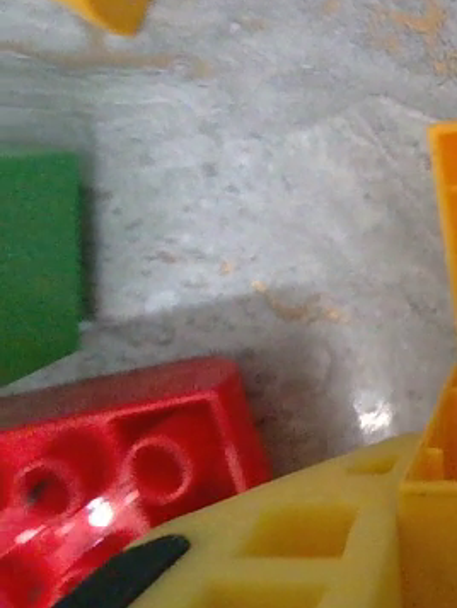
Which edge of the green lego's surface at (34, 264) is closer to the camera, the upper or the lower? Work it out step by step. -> Normal (right, down, forward): [0.88, 0.11, -0.46]
Result: The upper edge
